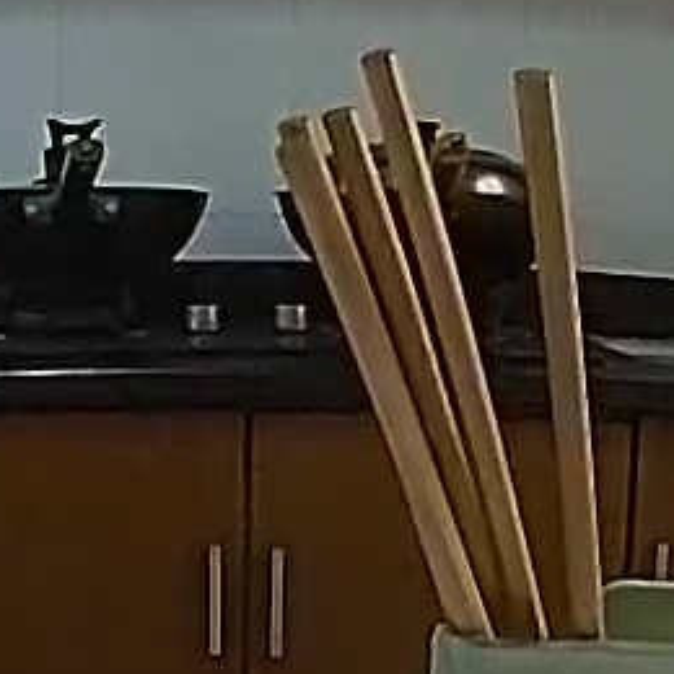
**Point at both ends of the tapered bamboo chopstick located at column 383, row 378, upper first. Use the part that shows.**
column 286, row 119 and column 473, row 641

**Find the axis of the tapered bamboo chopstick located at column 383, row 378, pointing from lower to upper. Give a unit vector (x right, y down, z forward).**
(-0.32, -0.88, -0.37)

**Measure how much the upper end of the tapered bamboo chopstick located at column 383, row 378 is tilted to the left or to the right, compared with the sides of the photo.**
left by 20°

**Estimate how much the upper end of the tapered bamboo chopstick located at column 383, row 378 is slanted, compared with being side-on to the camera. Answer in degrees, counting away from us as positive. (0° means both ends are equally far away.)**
-24

